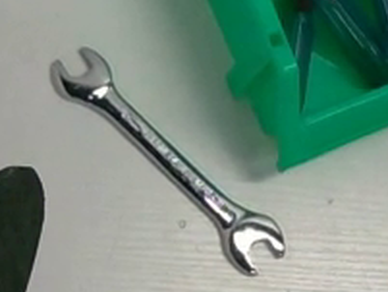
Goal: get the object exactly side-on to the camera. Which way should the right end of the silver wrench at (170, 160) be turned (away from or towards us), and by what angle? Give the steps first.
Ends: right (275, 264); left (63, 54)
Axis, left to right (right, down, forward): x=0.71, y=0.71, z=-0.01
Result: Turn it away from us by 1 deg
